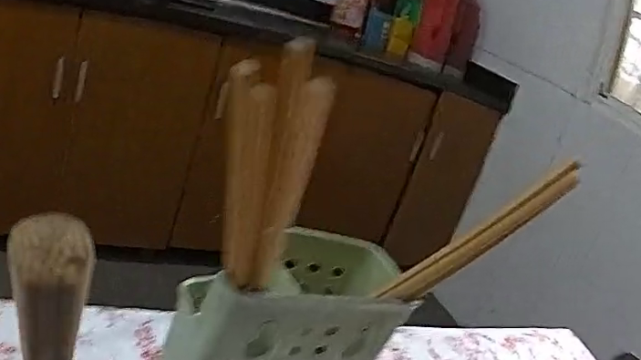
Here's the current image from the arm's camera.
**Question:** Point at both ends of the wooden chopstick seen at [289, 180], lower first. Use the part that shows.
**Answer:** [257, 285] and [315, 74]

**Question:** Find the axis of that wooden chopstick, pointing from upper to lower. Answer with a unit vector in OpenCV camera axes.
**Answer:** (-0.24, 0.66, 0.71)

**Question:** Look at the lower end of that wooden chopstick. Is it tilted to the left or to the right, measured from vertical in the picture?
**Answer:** Left.

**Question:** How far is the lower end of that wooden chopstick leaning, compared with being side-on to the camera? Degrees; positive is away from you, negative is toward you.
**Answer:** 49

